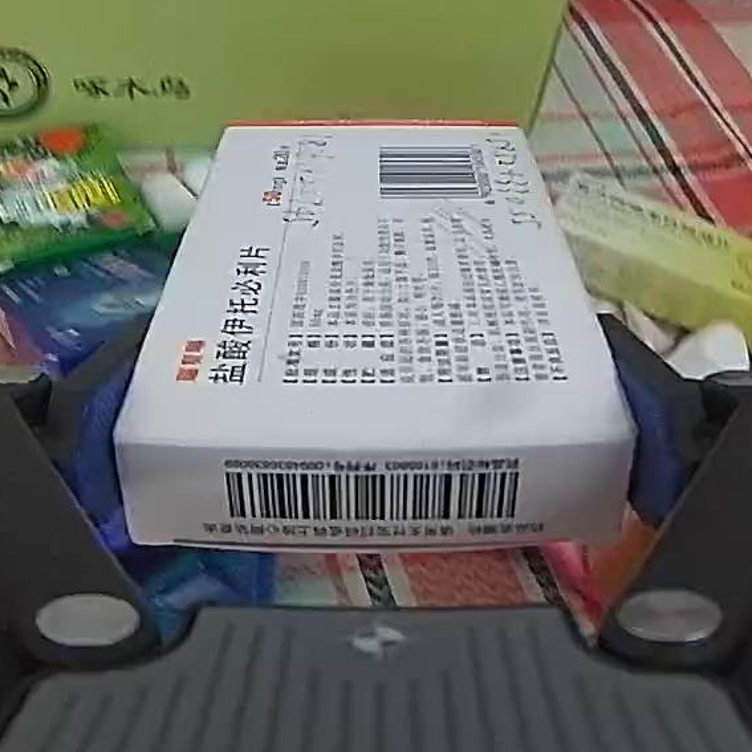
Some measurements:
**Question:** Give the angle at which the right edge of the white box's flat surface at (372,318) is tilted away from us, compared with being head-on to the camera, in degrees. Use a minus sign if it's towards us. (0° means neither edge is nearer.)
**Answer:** 1

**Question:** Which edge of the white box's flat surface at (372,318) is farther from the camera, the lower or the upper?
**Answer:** The upper edge.

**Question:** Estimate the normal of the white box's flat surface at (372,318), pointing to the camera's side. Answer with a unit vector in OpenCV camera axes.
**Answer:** x=0.01, y=-0.77, z=-0.64

